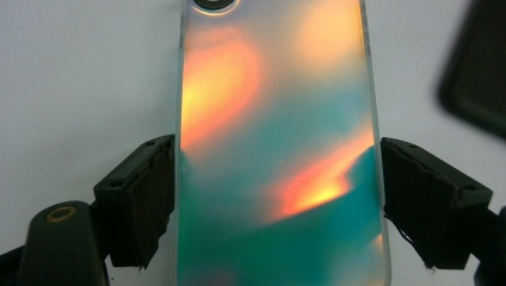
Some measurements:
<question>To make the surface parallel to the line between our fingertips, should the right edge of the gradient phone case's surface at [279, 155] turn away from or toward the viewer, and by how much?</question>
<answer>0 degrees</answer>
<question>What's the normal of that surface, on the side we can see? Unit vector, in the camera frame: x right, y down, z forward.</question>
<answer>x=0.01, y=-0.11, z=-0.99</answer>
